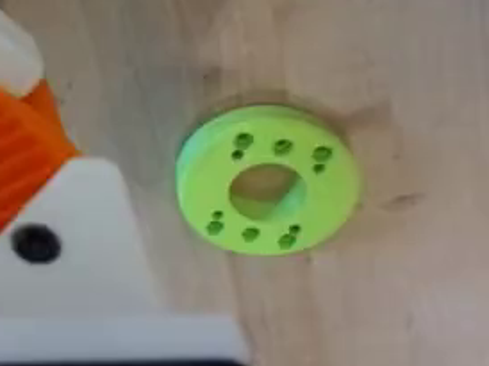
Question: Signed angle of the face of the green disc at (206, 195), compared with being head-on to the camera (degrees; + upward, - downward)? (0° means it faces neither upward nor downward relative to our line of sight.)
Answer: -35

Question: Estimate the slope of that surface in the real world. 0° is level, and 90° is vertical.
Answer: 1 degree

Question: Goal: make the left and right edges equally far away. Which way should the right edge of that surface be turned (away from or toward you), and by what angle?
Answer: turn it toward me by 6 degrees

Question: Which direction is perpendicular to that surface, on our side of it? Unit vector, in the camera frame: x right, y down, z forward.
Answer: [0.14, 0.55, -0.82]

